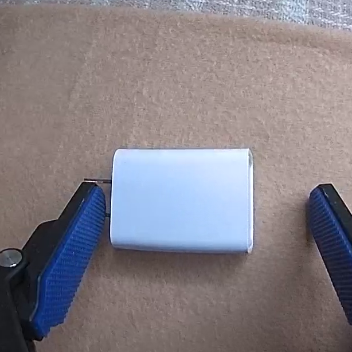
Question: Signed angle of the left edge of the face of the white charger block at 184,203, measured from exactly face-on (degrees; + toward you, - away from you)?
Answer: -12

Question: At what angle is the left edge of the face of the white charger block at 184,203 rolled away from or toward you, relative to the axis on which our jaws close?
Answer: away from me by 9 degrees

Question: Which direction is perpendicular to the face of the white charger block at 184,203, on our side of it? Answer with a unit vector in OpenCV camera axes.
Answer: x=-0.24, y=-0.10, z=-0.97

